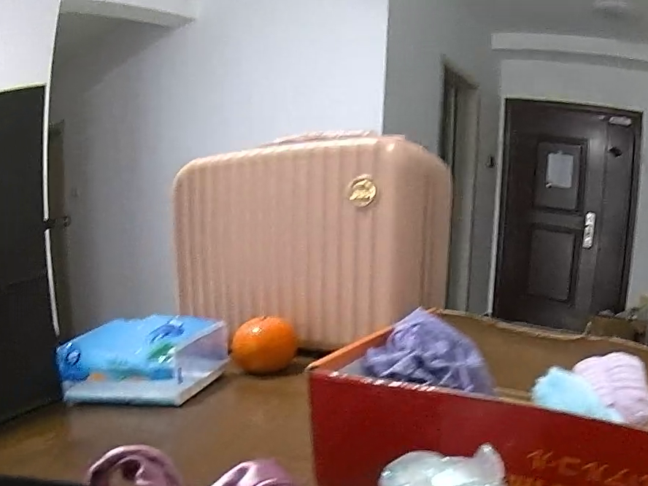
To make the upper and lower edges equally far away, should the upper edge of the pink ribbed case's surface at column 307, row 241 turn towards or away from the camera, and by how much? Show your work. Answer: Normal (right, down, forward): [-0.49, 0.03, -0.87]
Result: turn it away from the camera by 2 degrees
